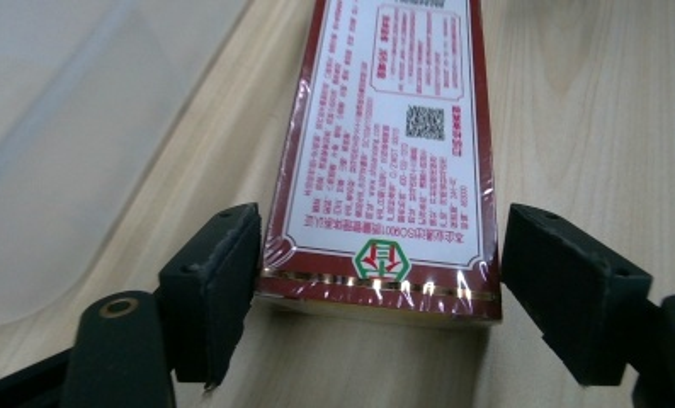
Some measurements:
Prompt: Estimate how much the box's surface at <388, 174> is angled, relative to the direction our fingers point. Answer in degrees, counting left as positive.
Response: -4

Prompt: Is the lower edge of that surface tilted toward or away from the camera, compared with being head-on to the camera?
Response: Toward the camera

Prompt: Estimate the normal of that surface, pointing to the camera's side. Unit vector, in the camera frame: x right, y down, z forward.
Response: x=0.02, y=-0.39, z=-0.92

